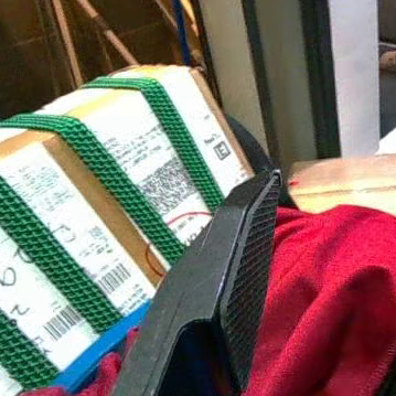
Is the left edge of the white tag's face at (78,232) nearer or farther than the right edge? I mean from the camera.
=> nearer
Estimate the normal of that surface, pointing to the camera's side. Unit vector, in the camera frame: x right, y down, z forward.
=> [0.51, -0.06, -0.86]
